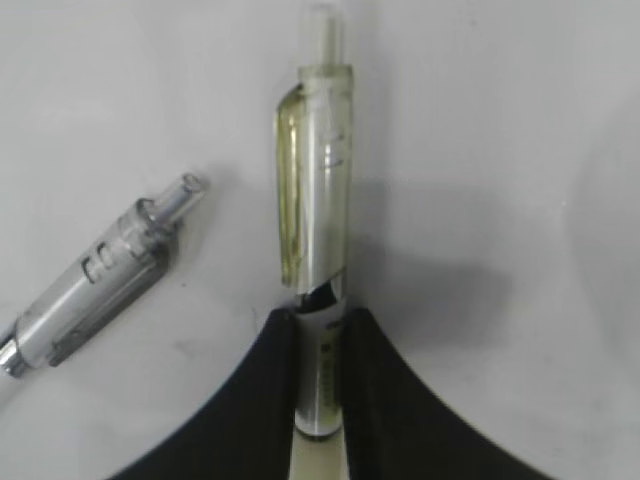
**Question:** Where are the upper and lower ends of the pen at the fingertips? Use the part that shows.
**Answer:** column 315, row 4 and column 318, row 438

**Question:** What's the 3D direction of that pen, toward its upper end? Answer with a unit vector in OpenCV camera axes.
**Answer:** [-0.01, -0.96, -0.29]

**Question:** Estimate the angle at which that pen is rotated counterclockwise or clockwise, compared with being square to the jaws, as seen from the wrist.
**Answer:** 0 degrees

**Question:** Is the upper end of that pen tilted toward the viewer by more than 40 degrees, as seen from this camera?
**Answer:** no

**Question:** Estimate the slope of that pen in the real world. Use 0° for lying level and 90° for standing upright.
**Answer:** 3 degrees

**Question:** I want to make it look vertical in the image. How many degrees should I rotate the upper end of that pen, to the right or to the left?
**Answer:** 0 degrees

